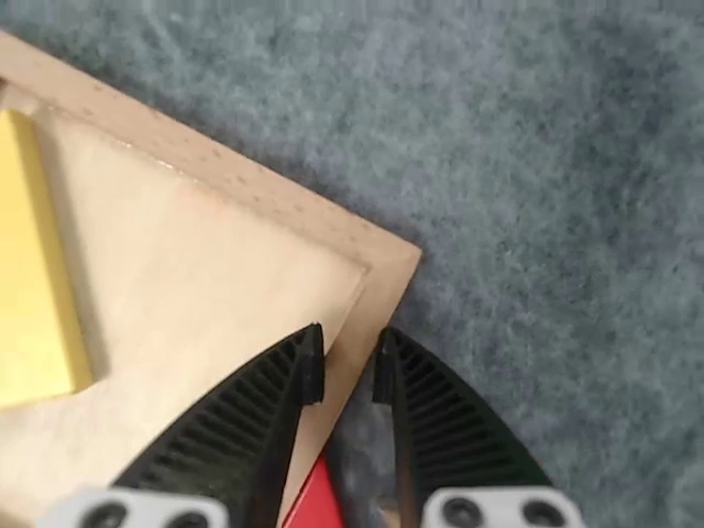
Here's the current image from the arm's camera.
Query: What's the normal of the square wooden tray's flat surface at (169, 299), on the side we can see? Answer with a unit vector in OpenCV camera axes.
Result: (0.03, 0.07, -1.00)
